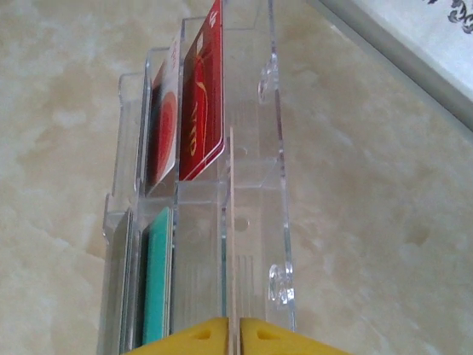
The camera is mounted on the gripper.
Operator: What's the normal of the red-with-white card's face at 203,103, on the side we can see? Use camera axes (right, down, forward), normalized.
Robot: (-0.86, -0.19, -0.47)
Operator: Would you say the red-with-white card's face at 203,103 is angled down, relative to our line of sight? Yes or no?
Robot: No
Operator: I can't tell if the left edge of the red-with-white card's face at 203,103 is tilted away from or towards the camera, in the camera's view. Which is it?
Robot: Away
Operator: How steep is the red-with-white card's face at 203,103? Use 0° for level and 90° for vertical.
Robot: 60°
